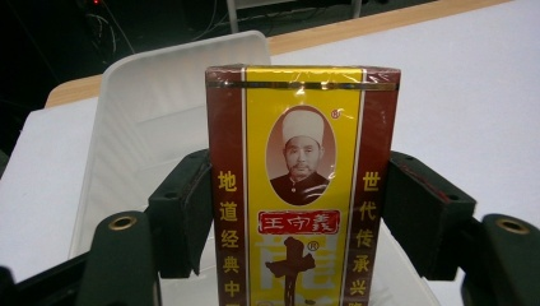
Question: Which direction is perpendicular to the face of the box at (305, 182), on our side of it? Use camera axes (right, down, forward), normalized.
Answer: x=0.00, y=0.20, z=-0.98

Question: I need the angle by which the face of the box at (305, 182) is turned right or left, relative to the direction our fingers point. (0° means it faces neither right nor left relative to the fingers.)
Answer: 0°

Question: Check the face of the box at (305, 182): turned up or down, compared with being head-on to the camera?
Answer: Down

